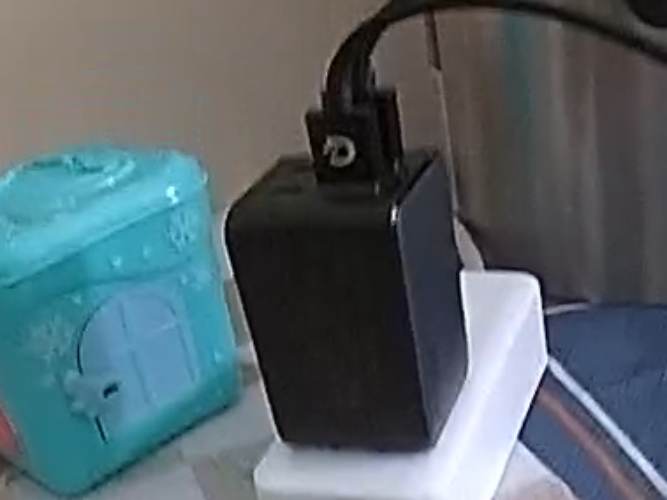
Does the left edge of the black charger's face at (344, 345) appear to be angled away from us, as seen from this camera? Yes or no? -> yes
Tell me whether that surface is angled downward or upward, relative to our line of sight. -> down
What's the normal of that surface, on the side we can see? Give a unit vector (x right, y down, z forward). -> x=-0.27, y=0.45, z=-0.85
